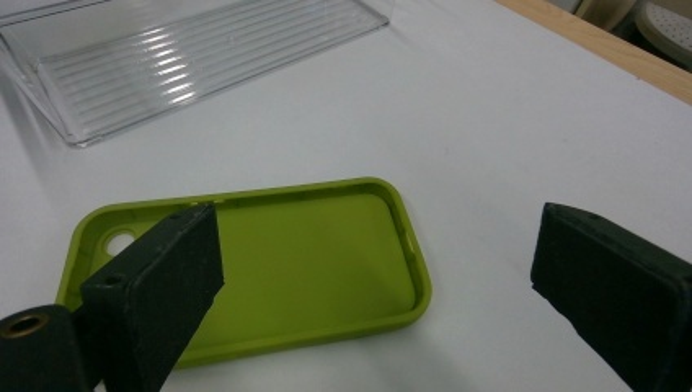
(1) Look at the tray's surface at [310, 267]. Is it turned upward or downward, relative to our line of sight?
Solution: up
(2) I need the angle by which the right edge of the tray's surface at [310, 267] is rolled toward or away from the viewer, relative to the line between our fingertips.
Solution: away by 4°
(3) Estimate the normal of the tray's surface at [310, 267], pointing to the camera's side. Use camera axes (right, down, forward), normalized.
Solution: (0.09, -0.55, -0.83)
